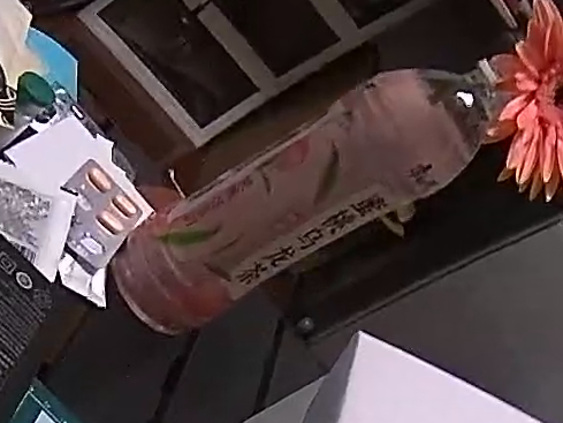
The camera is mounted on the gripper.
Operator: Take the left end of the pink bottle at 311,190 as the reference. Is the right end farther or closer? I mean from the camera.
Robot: Closer
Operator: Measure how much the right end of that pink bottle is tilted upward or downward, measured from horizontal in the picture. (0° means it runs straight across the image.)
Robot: Up by 30 degrees
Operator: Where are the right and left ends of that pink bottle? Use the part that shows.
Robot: 501,91 and 131,307
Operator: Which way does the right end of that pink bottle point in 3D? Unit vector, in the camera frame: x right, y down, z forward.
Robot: x=0.81, y=-0.52, z=-0.28
